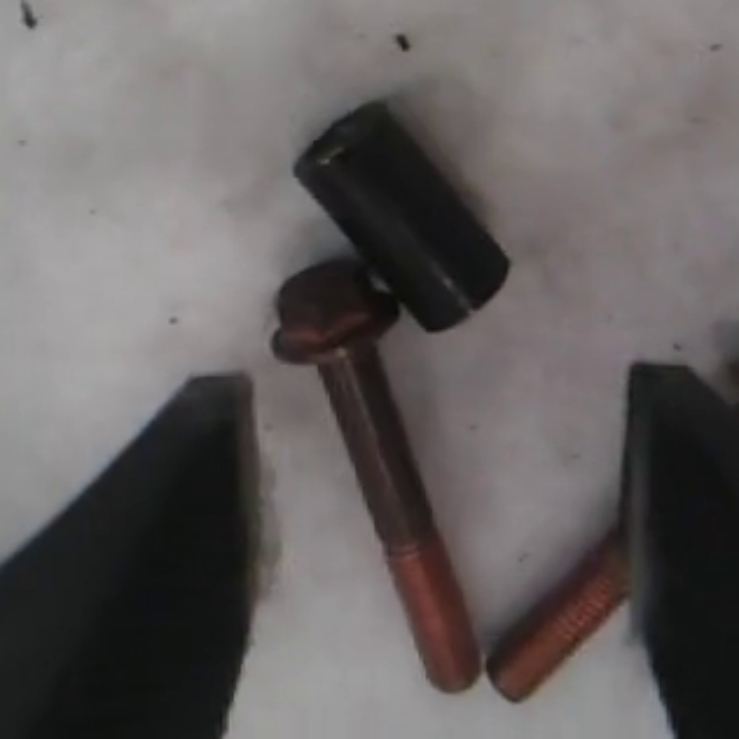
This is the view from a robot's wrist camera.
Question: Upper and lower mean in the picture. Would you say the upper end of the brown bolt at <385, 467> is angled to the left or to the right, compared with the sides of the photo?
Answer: Left

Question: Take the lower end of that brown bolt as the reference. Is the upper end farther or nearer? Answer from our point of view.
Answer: Nearer

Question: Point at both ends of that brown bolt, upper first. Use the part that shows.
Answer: <314, 266> and <463, 689>

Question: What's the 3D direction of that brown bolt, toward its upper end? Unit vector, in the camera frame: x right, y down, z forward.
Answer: x=-0.31, y=-0.86, z=-0.41

